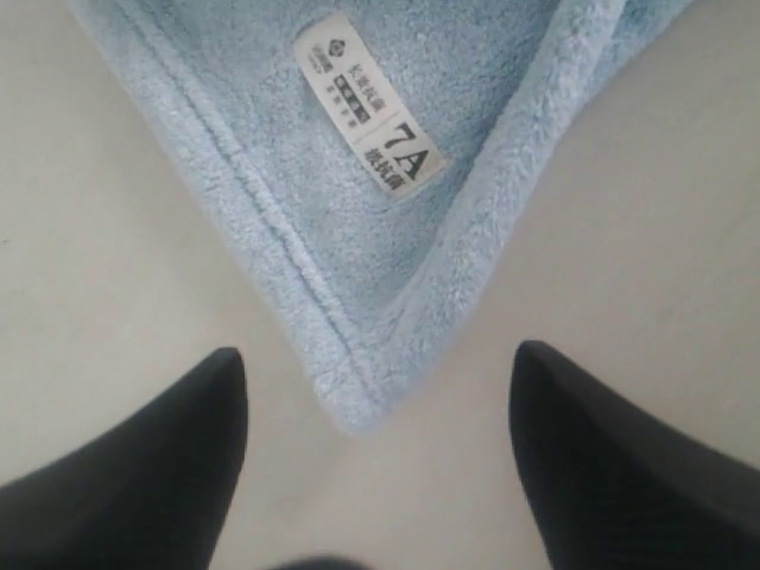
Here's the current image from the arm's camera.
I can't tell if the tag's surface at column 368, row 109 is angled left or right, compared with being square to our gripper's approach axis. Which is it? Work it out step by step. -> Normal (right, down, forward): [-0.17, 0.08, -0.98]
Fingers: [0.00, -0.39, 0.92]
Result: Left
